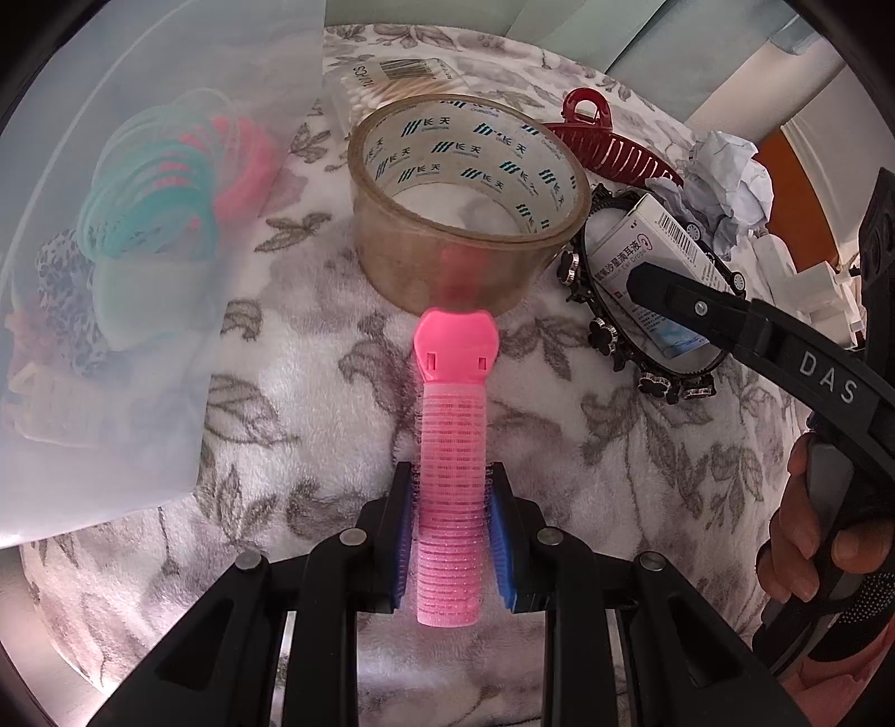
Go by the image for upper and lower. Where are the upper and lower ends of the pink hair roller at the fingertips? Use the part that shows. (456, 309) and (449, 627)
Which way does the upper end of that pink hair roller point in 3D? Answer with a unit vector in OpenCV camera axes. [0.02, -0.97, 0.24]
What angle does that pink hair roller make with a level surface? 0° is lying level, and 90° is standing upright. 2 deg
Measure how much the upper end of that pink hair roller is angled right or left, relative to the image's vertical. right by 1 deg
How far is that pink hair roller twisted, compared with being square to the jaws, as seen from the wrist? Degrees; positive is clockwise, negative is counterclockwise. 1
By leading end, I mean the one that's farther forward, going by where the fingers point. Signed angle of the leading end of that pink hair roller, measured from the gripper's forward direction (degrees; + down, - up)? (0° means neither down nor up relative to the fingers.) -64
